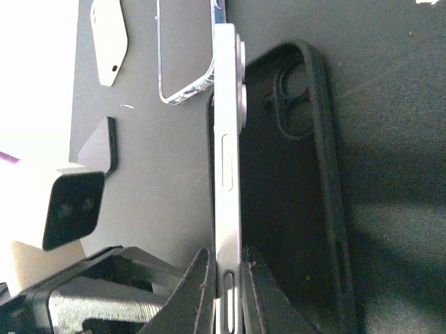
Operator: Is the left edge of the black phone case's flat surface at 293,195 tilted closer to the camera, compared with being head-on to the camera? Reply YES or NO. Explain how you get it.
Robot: Normal (right, down, forward): [-0.77, -0.01, -0.64]
Result: NO
